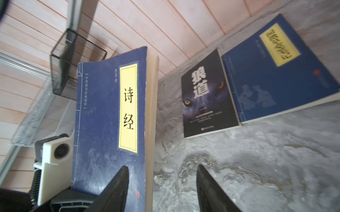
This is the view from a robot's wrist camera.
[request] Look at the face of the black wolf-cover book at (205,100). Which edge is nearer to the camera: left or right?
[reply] Right
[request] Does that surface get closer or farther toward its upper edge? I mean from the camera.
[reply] Farther
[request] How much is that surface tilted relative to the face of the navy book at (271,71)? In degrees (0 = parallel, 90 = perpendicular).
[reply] 3°
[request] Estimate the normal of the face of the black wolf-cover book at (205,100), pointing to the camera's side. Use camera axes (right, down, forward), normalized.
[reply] [-0.76, -0.30, -0.58]
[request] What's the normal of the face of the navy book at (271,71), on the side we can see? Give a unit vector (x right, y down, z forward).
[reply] [-0.78, -0.32, -0.53]
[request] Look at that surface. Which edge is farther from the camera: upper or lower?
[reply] Upper
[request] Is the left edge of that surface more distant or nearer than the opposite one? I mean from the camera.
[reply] More distant
